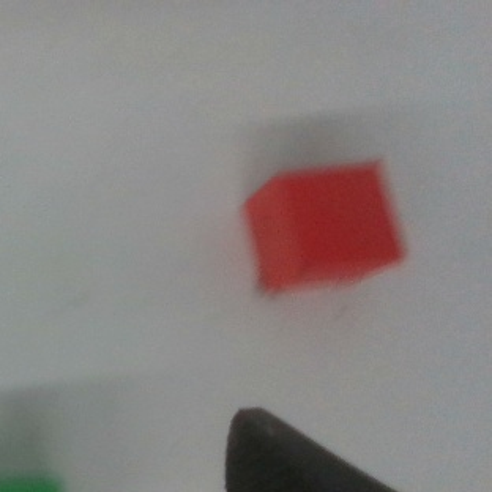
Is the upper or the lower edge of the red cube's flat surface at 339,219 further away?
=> the upper edge
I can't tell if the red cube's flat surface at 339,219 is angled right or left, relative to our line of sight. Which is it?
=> right
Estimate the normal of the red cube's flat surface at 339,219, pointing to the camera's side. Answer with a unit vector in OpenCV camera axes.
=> [0.29, -0.16, -0.94]
